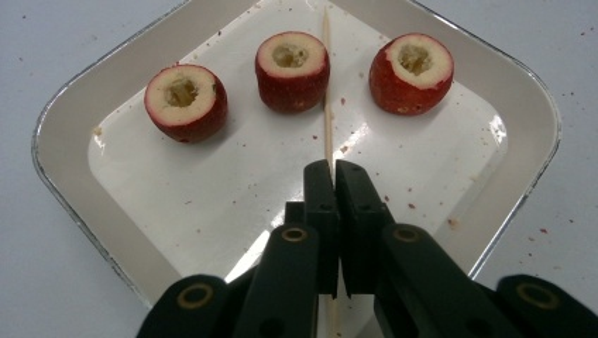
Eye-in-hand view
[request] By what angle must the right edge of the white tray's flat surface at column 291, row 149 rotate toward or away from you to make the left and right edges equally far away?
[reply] turn it away from me by 2 degrees
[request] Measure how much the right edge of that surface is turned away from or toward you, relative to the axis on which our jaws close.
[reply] toward by 1 degree
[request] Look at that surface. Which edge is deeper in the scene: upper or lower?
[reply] upper
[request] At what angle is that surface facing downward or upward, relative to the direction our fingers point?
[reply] up by 39 degrees
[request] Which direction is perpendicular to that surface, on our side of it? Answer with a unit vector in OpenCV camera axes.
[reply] [-0.01, -0.37, -0.93]
